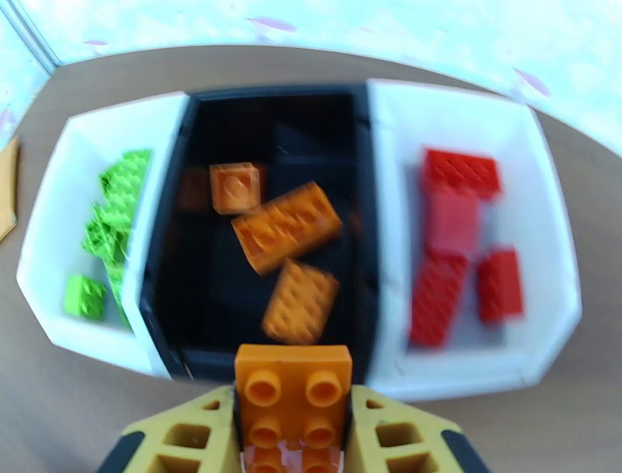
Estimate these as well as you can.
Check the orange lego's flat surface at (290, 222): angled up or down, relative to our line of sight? Up.
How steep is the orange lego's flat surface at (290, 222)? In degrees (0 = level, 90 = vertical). 10 degrees.
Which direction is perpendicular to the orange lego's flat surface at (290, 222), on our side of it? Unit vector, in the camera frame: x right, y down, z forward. [0.05, -0.23, -0.97]
